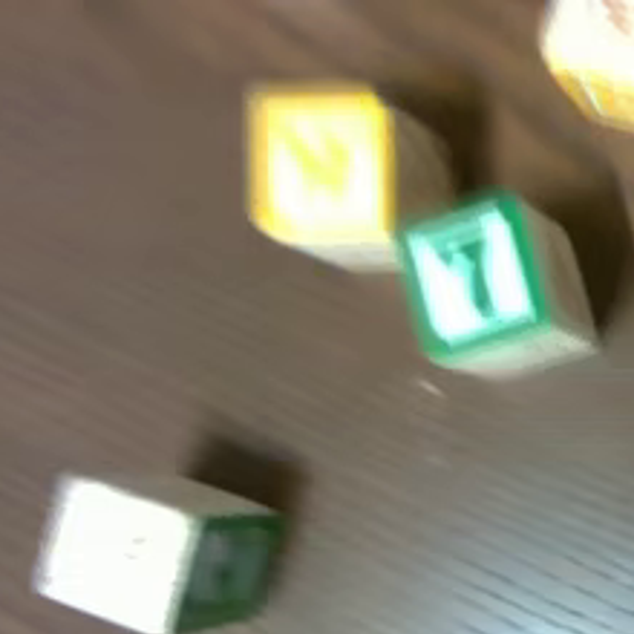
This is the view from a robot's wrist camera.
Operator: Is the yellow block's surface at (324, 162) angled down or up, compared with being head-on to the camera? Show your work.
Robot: Normal (right, down, forward): x=-0.56, y=-0.24, z=-0.79
Result: up
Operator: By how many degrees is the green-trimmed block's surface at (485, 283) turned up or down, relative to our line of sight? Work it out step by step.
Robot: Normal (right, down, forward): x=-0.55, y=-0.19, z=-0.82
Result: 15° up
